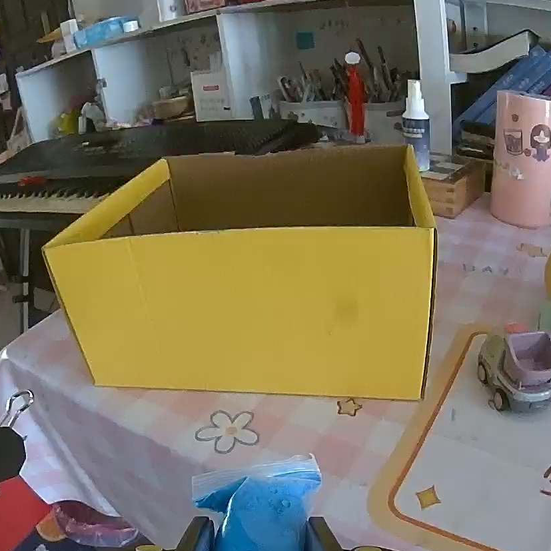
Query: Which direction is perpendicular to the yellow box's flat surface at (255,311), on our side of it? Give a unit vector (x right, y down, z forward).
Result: (-0.18, 0.47, -0.86)
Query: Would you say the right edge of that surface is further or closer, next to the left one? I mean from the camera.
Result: closer
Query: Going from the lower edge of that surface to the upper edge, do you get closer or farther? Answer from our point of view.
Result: closer
